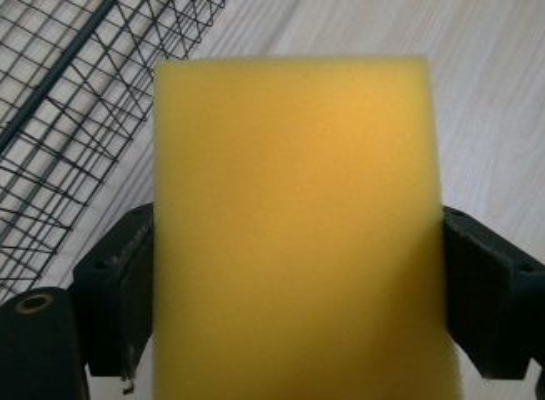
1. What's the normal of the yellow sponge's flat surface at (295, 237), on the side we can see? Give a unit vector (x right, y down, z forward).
x=0.06, y=-0.07, z=-1.00
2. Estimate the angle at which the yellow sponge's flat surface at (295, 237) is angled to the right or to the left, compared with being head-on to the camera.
7 deg right
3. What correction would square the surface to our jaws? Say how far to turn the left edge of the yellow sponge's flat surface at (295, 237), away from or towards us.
turn it 1 deg away from us
